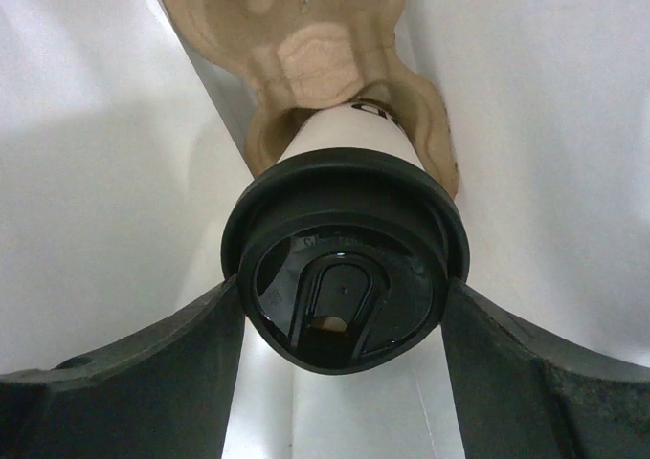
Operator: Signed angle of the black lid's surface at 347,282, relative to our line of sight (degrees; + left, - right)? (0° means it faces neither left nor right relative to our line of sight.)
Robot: 1
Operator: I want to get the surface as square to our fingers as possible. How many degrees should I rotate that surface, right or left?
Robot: turn it 1° right
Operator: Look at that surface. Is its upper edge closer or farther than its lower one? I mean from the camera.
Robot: closer
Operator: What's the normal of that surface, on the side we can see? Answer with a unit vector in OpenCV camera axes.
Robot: (-0.06, 0.50, -0.87)
